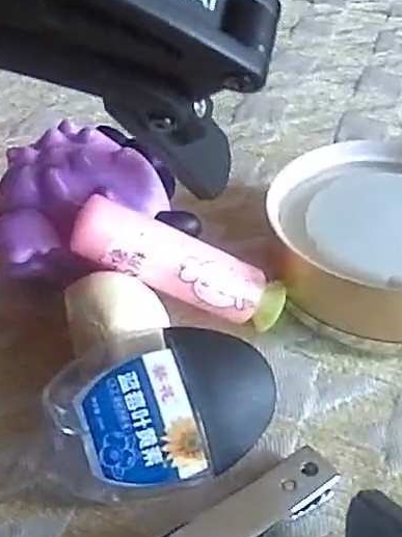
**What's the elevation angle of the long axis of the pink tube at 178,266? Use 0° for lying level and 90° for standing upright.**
31°

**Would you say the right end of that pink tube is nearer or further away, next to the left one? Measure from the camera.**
further away

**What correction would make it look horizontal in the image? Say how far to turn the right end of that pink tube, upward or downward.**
turn it up by 25°

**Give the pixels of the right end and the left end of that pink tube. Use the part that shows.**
280,314 and 75,219

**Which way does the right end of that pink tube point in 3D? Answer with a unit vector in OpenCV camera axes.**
x=0.88, y=0.41, z=0.26

